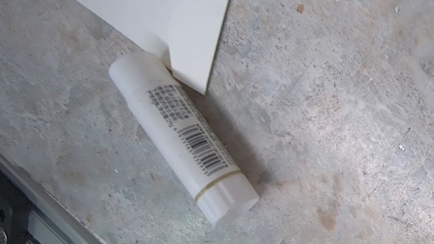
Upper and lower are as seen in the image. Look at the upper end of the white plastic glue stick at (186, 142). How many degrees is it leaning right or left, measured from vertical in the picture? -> 32 degrees left
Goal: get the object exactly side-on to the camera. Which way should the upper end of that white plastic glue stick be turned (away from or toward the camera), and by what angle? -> turn it 24 degrees toward the camera
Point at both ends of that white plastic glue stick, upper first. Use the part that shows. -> (130, 53) and (235, 218)
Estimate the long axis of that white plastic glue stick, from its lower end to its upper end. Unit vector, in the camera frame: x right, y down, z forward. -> (-0.46, -0.79, 0.40)
